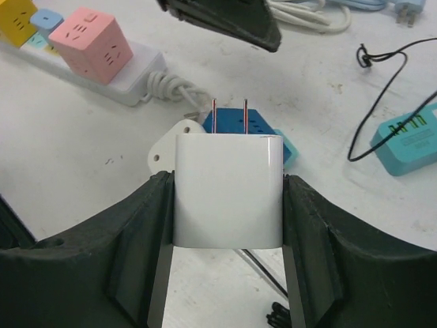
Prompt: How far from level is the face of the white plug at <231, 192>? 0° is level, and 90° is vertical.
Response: 26°

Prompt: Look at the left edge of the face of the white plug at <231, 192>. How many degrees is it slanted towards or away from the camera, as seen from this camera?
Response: 1° away

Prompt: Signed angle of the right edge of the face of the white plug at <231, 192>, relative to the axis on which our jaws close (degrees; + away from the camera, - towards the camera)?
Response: -1

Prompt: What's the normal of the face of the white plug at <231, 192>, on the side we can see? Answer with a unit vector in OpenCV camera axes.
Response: (-0.06, -0.03, -1.00)

